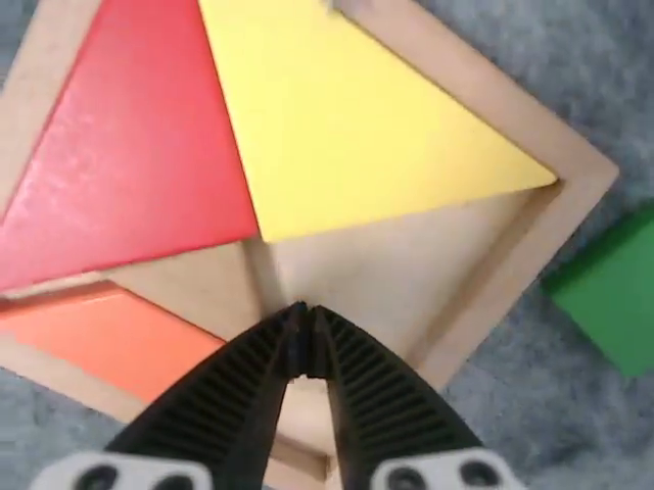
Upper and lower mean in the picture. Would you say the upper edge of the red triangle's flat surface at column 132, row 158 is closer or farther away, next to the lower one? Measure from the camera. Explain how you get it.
Normal (right, down, forward): [0.05, 0.34, -0.94]
Result: closer
